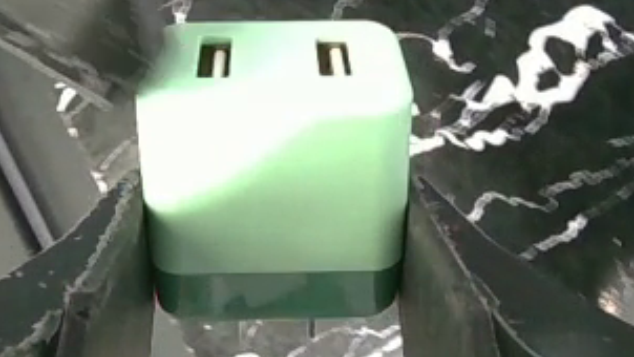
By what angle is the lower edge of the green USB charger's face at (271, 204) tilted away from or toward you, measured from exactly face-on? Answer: Away from me by 34 degrees.
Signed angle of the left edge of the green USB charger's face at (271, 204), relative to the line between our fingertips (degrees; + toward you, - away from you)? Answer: -1
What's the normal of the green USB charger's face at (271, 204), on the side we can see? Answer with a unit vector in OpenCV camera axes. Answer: x=0.02, y=0.53, z=-0.85
